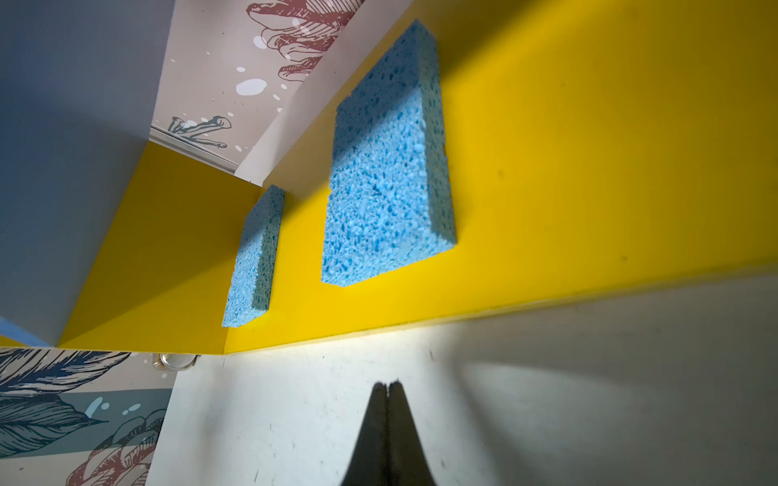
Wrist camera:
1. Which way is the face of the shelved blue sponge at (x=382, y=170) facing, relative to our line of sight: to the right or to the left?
to the left
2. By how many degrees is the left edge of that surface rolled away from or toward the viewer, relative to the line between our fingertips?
47 degrees away from the viewer
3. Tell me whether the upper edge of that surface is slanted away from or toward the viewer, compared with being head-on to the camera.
away from the viewer
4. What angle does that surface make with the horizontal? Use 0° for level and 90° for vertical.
1 degree
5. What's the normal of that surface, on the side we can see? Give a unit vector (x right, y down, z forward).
[-0.73, -0.27, -0.63]
